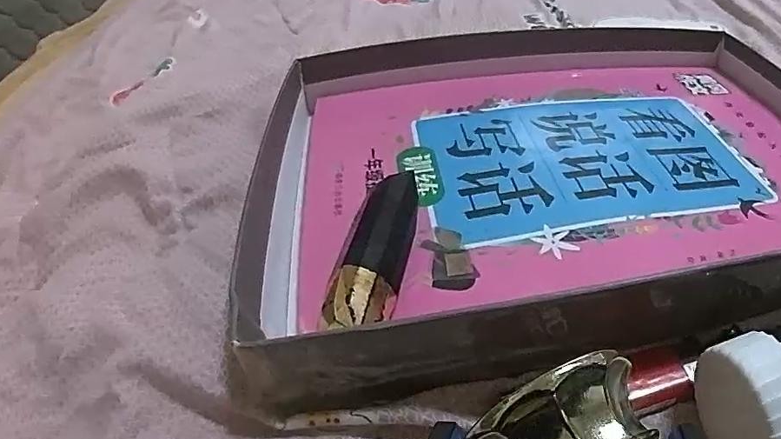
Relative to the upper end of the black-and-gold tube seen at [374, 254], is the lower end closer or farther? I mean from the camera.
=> closer
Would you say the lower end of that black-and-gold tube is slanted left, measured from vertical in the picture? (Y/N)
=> Y
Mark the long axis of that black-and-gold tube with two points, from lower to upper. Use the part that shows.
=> [349, 338] and [404, 171]
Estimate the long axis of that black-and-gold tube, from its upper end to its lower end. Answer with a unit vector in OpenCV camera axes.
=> (-0.21, 0.63, -0.75)
